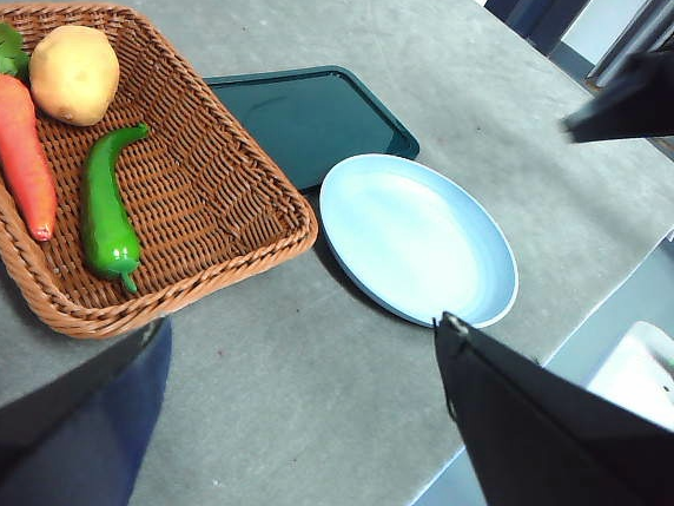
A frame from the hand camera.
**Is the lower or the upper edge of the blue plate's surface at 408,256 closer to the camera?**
The lower edge

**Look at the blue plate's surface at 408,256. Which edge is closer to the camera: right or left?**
The left edge

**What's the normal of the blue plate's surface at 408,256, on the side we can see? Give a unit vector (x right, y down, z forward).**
[0.44, -0.61, -0.66]

